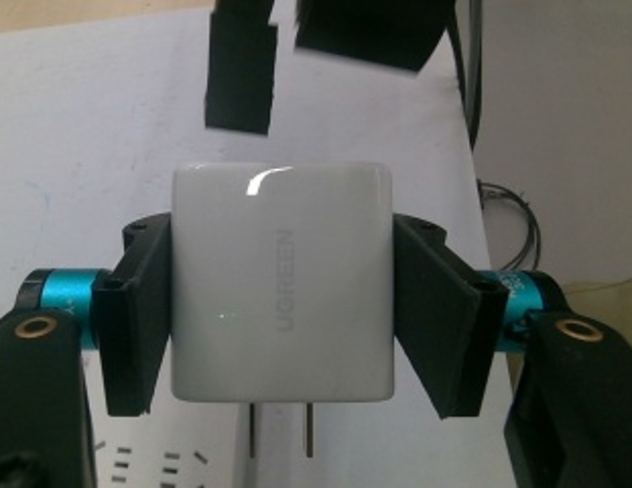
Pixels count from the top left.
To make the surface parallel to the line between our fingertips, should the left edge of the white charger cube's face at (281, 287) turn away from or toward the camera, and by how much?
turn it toward the camera by 2°
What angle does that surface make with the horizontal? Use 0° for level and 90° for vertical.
26°
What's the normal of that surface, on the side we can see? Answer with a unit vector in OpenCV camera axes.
x=0.14, y=-0.05, z=-0.99
